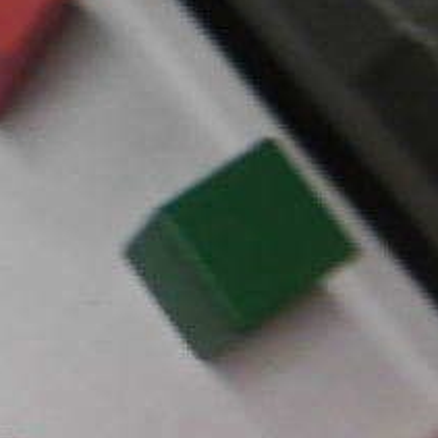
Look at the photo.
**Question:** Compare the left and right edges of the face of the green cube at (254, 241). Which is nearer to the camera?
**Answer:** Left

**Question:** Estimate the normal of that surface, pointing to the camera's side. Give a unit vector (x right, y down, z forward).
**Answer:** (0.26, -0.26, -0.93)

